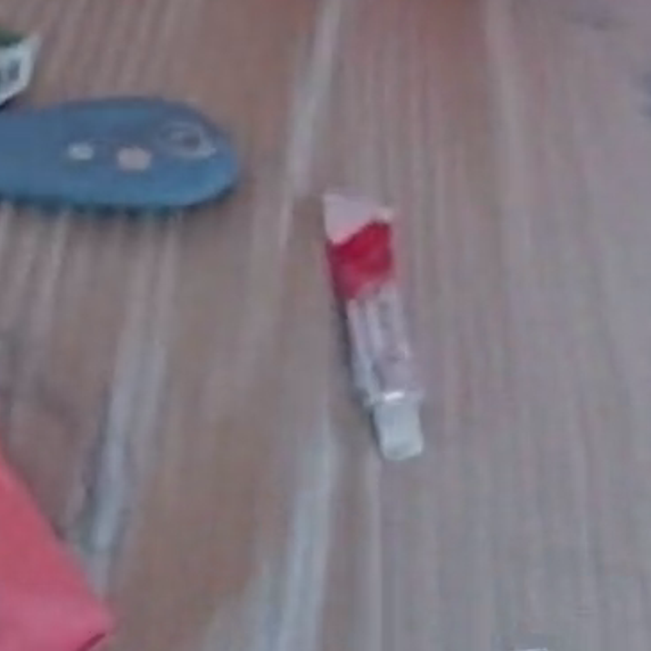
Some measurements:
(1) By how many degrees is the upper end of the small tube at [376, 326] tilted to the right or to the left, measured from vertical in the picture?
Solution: 10 deg to the left
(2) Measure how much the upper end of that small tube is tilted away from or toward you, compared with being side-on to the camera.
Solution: 40 deg away from me
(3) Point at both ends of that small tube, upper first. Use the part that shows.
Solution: [349, 190] and [399, 462]
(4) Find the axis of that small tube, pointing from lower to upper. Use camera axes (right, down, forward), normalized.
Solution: [-0.11, -0.76, 0.65]
